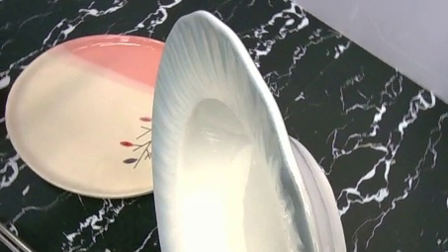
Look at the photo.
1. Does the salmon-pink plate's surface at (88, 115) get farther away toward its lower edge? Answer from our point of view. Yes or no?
no
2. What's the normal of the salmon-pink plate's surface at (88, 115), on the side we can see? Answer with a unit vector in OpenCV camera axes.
(0.02, -0.58, -0.81)
